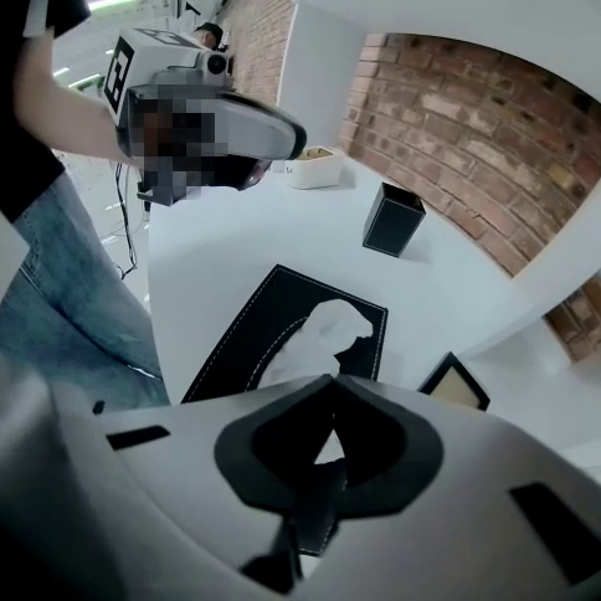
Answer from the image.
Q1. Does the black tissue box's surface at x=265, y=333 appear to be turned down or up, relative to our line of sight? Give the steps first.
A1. Normal (right, down, forward): x=0.06, y=-0.55, z=-0.83
Result: up

